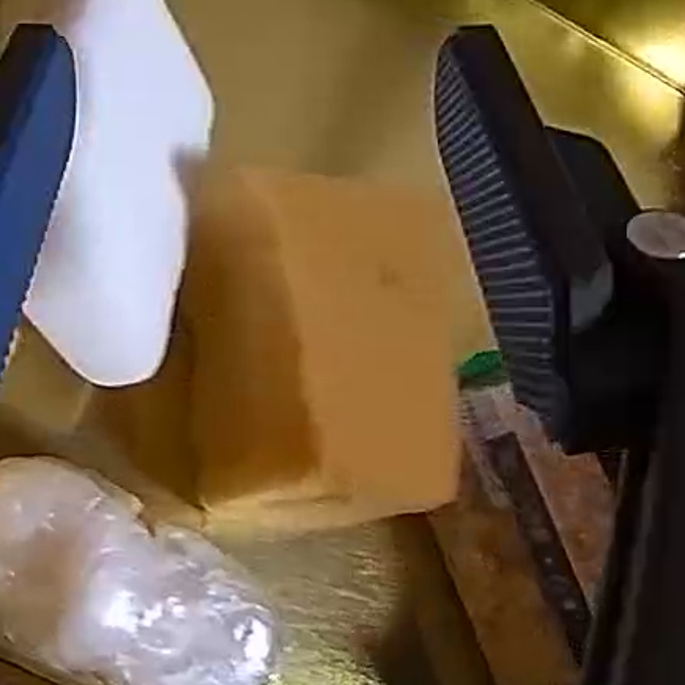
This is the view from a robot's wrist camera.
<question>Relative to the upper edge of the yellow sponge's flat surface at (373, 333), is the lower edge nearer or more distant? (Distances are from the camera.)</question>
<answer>nearer</answer>
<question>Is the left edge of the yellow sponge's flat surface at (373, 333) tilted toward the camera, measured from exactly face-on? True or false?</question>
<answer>true</answer>
